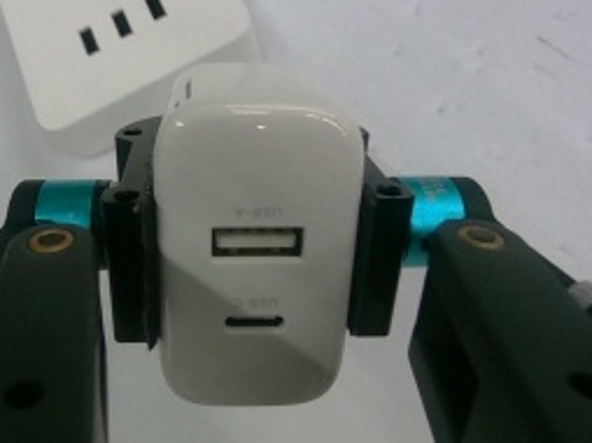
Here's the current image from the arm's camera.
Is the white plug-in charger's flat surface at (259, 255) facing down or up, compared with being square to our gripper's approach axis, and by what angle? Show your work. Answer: Normal (right, down, forward): (0.16, 0.38, -0.91)
Fingers: (-0.19, -0.37, 0.91)
Result: down by 1 degree
